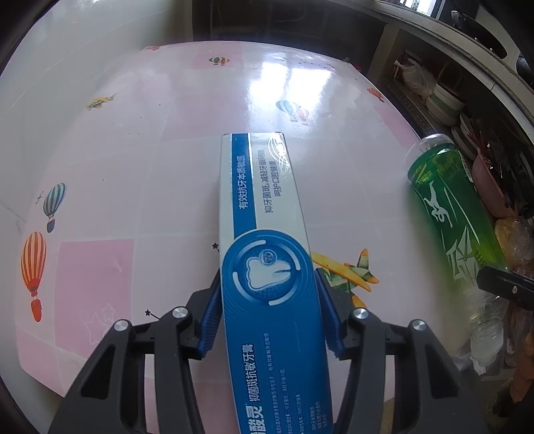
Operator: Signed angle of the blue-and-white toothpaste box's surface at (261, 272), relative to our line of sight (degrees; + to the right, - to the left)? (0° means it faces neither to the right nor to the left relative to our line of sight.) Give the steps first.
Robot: Normal (right, down, forward): x=0.10, y=-0.50, z=-0.86
Result: 4
